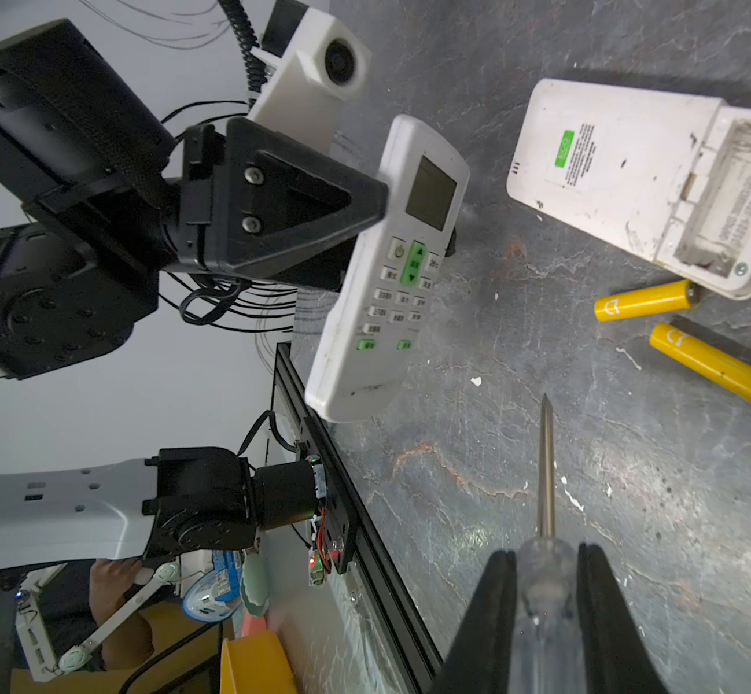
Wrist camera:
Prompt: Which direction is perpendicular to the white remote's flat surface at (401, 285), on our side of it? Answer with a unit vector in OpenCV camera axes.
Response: x=0.64, y=0.37, z=-0.67

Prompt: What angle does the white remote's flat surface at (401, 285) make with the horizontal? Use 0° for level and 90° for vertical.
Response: 69 degrees.

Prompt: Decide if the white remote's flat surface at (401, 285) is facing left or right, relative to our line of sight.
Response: Right.

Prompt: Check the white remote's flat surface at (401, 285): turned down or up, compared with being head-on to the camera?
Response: Down.

